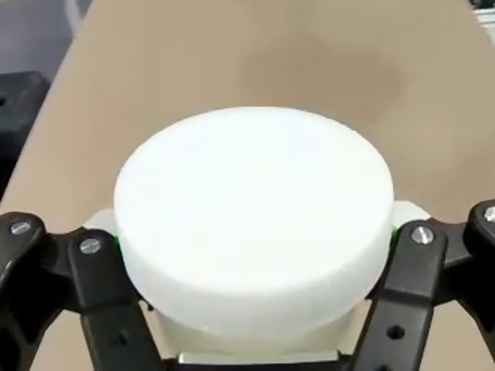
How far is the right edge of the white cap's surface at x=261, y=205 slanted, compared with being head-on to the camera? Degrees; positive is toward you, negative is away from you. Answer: 3
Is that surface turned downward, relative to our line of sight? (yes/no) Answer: no
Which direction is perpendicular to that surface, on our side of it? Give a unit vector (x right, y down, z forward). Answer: [-0.06, -0.71, -0.71]
